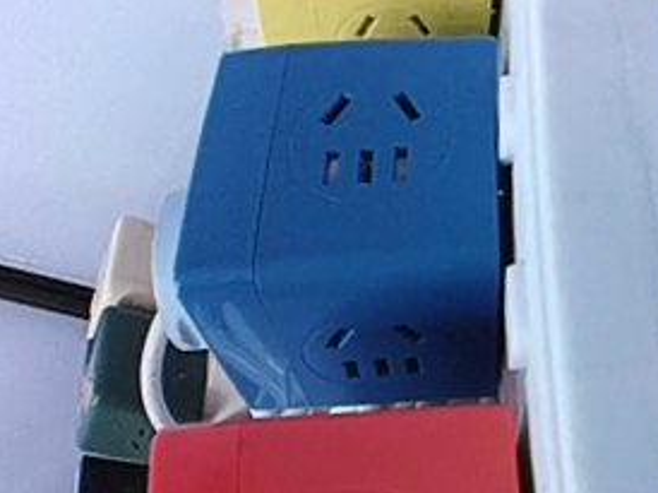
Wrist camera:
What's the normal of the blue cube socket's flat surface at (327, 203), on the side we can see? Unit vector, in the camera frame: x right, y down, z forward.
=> x=-0.16, y=-0.51, z=-0.85
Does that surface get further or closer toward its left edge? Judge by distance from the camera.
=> further
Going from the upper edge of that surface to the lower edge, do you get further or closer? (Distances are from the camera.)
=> closer
